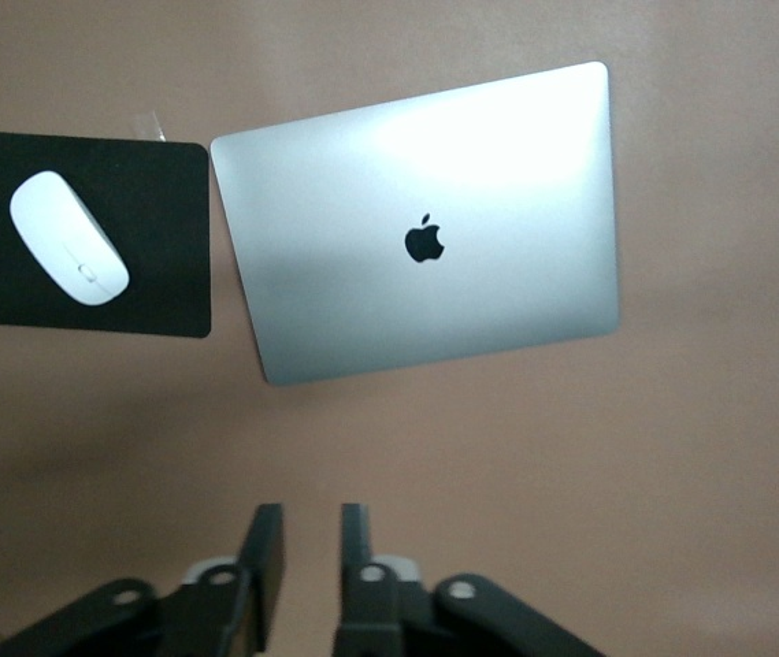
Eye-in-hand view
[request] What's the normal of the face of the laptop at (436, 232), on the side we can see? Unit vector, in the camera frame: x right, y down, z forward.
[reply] x=0.05, y=0.28, z=-0.96
